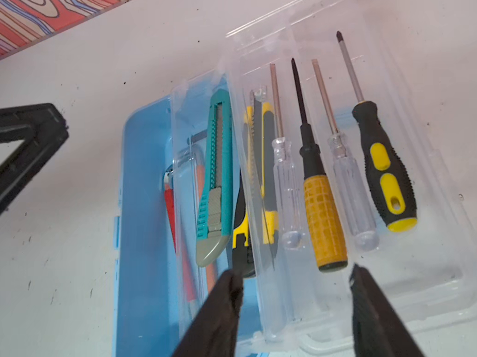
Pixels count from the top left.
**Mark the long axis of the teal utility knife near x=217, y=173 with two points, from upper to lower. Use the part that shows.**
x=222, y=89 and x=212, y=266

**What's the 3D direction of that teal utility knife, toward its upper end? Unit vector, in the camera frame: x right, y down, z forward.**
(0.00, -0.94, 0.35)

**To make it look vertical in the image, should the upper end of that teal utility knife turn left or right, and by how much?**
Turn it left by 3 deg

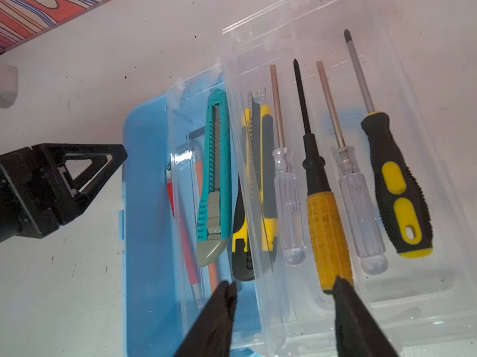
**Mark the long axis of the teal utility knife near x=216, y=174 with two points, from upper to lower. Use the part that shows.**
x=220, y=89 and x=212, y=266

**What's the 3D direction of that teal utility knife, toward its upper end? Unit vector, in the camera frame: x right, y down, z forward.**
(0.00, -0.96, 0.27)

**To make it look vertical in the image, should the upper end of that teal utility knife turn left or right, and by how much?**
Turn it left by 2 deg

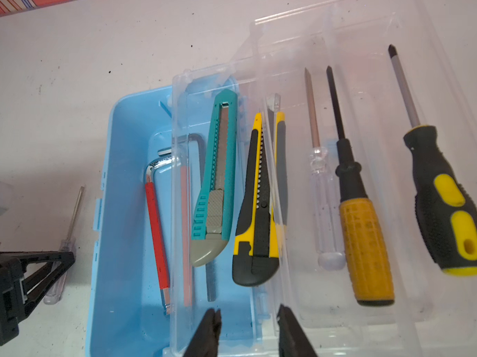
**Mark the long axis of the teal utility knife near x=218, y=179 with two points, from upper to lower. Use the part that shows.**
x=227, y=89 and x=209, y=267

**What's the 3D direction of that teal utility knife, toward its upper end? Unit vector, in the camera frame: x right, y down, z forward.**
(0.07, -0.91, 0.40)

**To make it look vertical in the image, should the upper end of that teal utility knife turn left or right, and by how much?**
Turn it left by 6 deg

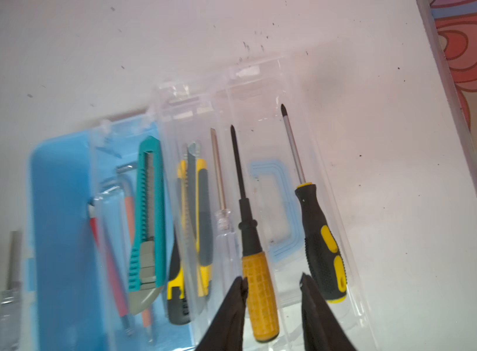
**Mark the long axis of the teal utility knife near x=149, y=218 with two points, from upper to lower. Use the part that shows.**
x=150, y=136 and x=148, y=310

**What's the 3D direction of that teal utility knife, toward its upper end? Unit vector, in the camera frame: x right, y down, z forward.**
(-0.10, -0.96, 0.27)

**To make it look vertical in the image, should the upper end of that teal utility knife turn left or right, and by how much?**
Turn it left by 1 deg

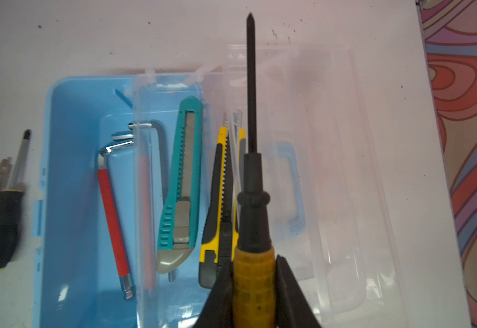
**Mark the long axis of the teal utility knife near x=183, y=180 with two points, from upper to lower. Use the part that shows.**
x=192, y=96 and x=174, y=272

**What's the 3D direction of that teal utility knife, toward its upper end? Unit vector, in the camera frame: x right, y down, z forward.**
(0.03, -0.97, 0.24)

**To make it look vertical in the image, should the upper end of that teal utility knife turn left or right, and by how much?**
Turn it left by 6 deg

